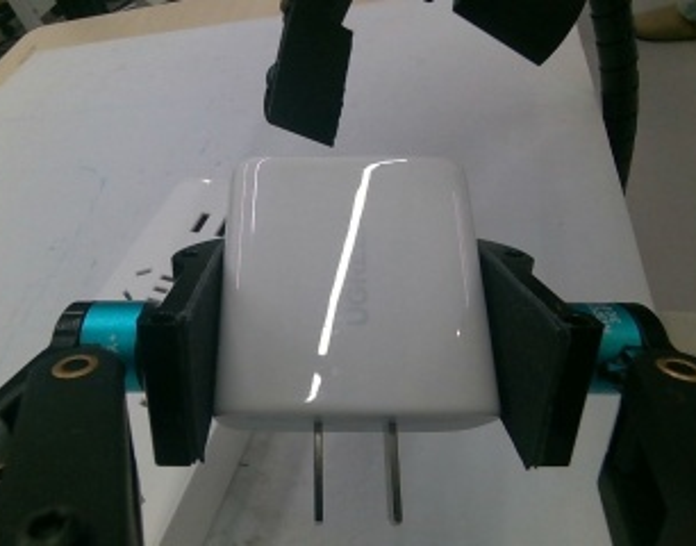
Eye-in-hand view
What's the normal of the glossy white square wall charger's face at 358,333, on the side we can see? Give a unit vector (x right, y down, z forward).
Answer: x=-0.03, y=-0.28, z=-0.96
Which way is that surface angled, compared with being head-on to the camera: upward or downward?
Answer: up
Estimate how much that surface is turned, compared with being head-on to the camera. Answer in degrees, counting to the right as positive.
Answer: 0
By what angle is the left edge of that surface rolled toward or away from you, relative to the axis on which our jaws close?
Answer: 6 degrees away
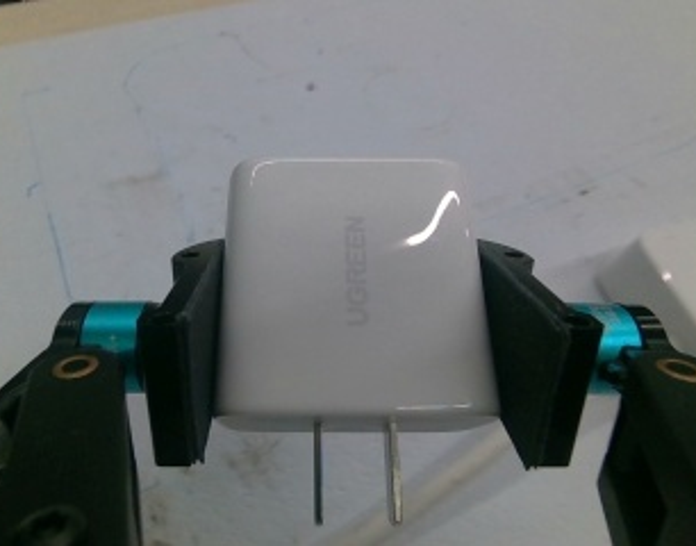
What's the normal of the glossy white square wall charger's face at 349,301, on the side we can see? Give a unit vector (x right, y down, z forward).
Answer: x=0.08, y=-0.39, z=-0.92
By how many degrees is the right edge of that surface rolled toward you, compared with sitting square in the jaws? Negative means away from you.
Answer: 0
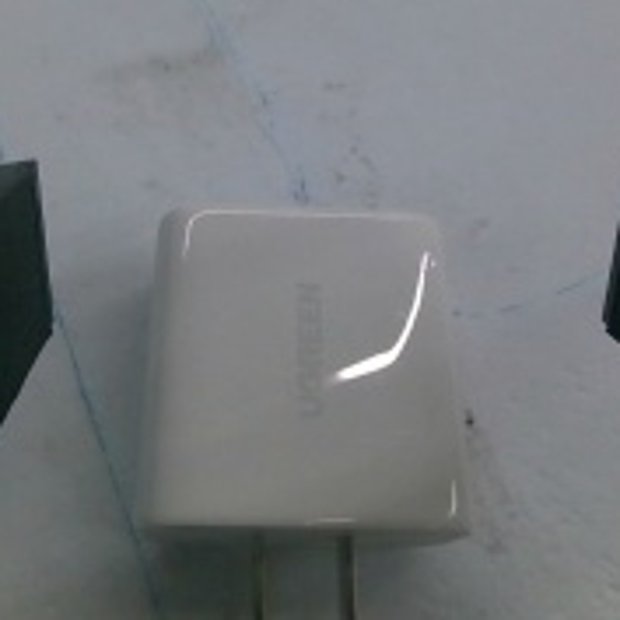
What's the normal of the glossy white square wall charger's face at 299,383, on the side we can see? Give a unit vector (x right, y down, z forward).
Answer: x=0.11, y=-0.38, z=-0.92
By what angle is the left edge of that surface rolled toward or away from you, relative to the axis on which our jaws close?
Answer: 3 degrees toward
